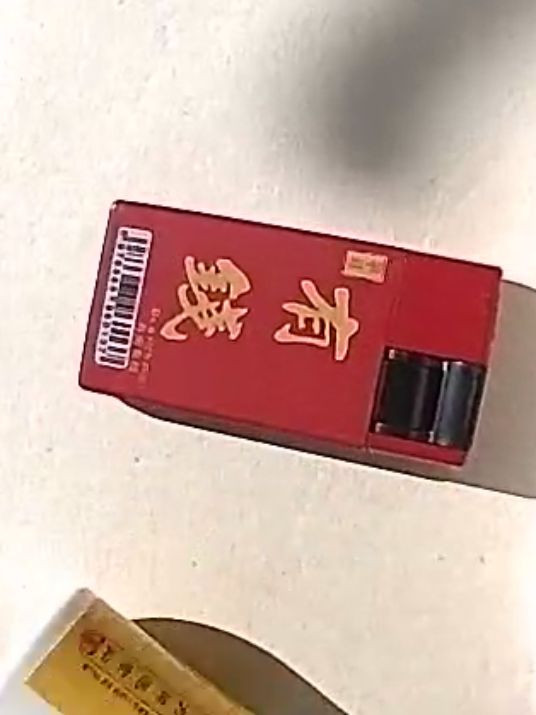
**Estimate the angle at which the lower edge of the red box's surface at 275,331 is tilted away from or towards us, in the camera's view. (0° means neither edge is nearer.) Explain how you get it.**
Normal (right, down, forward): [-0.24, -0.04, -0.97]
Result: 4 deg towards

